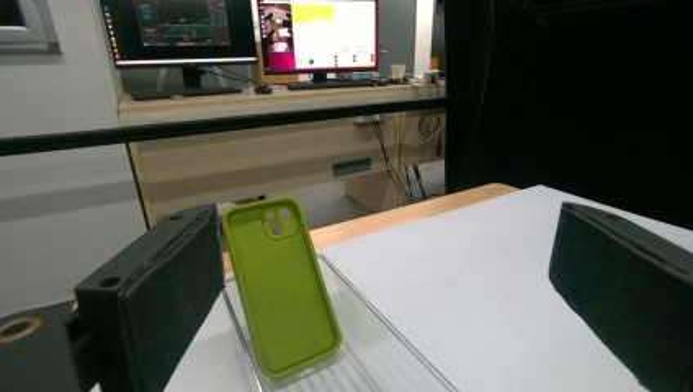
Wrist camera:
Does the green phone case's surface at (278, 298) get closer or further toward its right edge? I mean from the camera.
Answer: Further.
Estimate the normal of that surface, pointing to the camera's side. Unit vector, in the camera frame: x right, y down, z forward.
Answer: x=0.34, y=-0.34, z=-0.88
